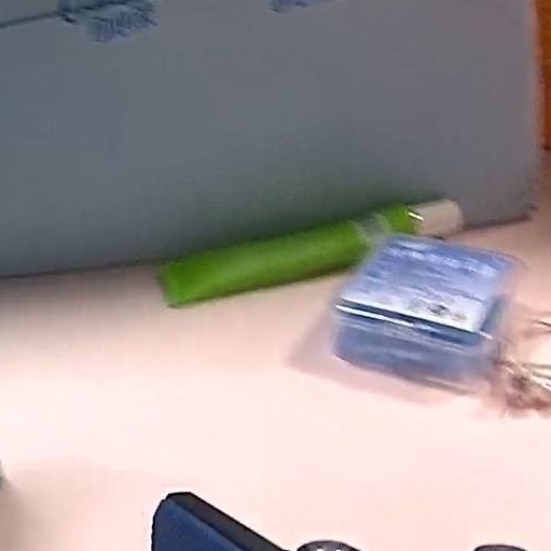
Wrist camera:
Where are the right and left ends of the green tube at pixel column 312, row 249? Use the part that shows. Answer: column 459, row 205 and column 162, row 293
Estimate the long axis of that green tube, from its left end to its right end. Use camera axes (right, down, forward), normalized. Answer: (0.95, -0.27, 0.14)
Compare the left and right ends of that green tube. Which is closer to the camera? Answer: The left end
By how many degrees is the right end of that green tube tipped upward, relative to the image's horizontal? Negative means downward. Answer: 17
